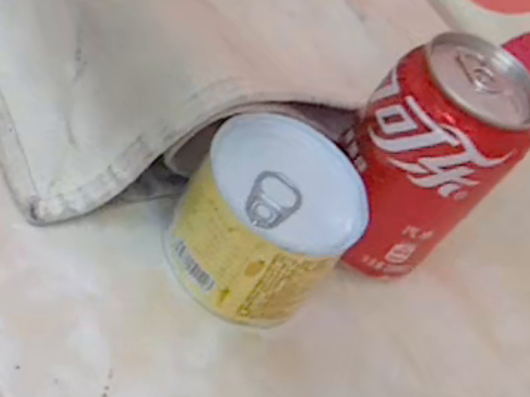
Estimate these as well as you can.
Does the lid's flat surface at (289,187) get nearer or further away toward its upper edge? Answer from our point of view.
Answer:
further away
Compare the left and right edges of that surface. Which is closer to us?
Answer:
left
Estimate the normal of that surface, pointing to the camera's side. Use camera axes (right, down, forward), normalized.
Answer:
x=0.40, y=-0.55, z=-0.73
